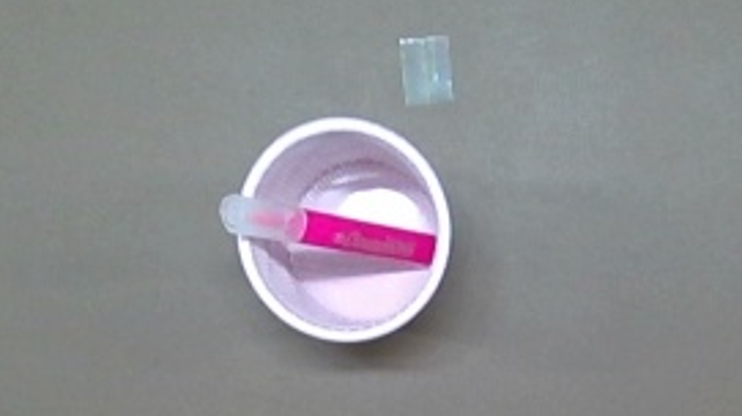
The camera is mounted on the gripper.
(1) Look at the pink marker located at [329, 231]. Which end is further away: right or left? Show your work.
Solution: Ends: right [435, 250]; left [219, 212]
Axis, left to right (right, down, forward): (0.72, 0.13, 0.68)
Result: right
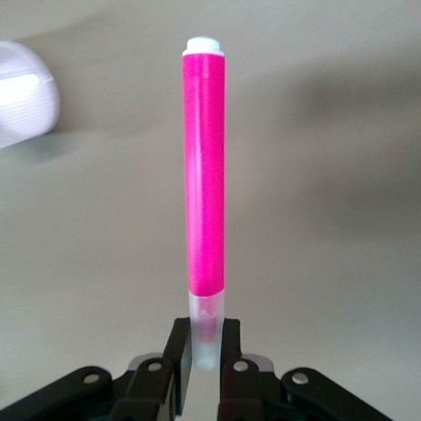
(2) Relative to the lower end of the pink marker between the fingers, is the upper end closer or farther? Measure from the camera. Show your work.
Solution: Ends: upper [202, 37]; lower [208, 369]
Axis, lower to upper (right, down, forward): (-0.01, -0.93, -0.37)
Result: closer
